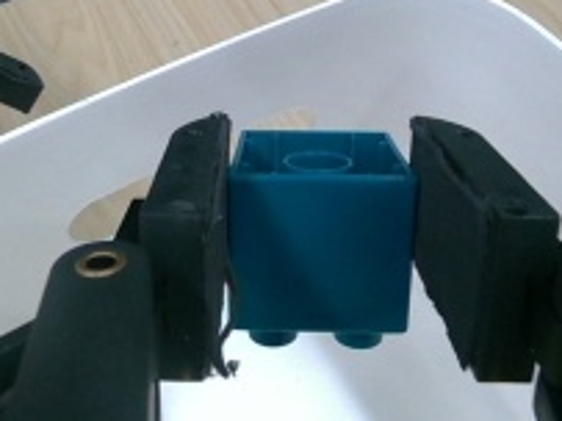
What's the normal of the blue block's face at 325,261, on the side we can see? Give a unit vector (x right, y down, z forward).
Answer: [0.01, 0.32, -0.95]
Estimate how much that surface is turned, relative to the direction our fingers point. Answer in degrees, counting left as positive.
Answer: 1
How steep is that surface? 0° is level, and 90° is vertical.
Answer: 47 degrees
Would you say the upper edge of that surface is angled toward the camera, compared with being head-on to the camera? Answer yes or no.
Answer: yes
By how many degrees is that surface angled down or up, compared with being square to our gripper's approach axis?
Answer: up by 7 degrees
